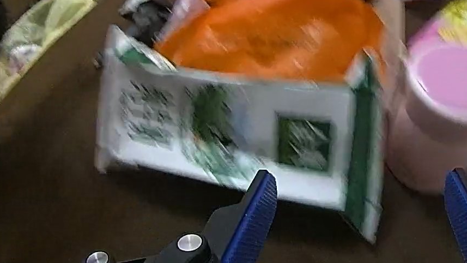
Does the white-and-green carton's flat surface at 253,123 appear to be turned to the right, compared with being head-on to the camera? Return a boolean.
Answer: False
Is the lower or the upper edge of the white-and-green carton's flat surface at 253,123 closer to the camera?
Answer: Upper
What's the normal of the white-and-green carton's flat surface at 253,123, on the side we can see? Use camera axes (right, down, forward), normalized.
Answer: x=-0.40, y=0.22, z=-0.89
